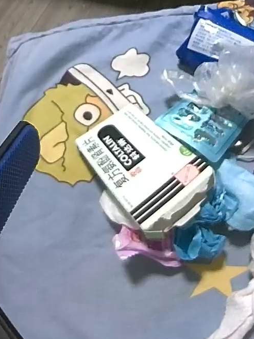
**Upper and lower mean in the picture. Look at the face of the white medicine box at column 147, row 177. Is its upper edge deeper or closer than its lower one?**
deeper

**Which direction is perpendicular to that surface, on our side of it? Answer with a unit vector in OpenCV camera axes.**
(-0.38, -0.51, -0.77)

